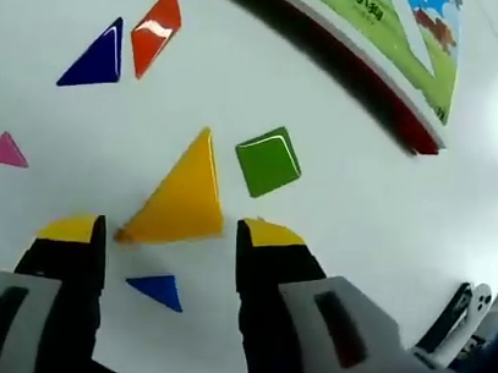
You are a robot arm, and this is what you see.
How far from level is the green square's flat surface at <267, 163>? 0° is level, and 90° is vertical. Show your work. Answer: Normal (right, down, forward): x=0.22, y=0.15, z=-0.96
Up: x=0.22, y=0.15, z=-0.96
Result: 0 deg.
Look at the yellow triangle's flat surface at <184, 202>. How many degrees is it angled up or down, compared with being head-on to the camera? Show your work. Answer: Normal (right, down, forward): x=0.22, y=0.15, z=-0.96
Result: 12 deg down.
